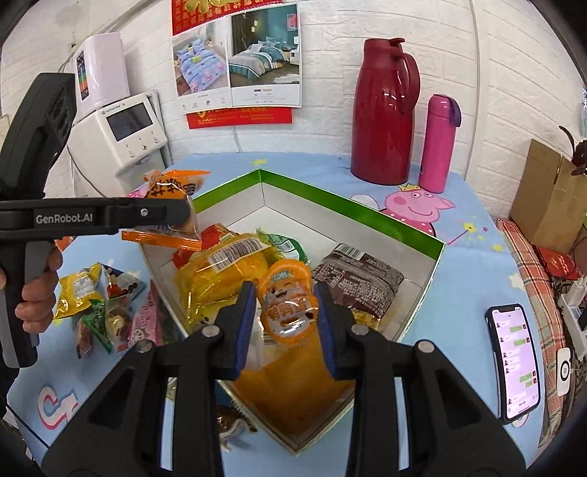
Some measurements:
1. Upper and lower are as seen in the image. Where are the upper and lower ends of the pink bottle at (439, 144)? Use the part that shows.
(445, 95) and (429, 192)
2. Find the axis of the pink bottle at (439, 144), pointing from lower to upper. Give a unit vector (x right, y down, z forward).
x=-0.05, y=-0.76, z=-0.65
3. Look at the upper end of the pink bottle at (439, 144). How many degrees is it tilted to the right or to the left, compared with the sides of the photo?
10° right.
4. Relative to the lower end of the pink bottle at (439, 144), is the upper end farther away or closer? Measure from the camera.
Closer.
